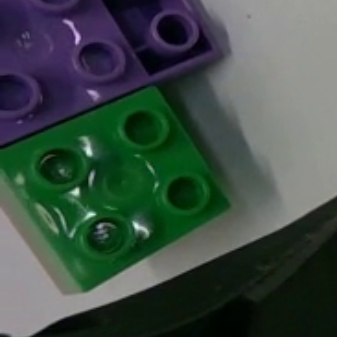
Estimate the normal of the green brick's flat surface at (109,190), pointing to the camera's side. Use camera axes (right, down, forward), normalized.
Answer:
x=0.17, y=-0.11, z=-0.98
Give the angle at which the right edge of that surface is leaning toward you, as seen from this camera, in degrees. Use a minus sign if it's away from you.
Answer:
-6
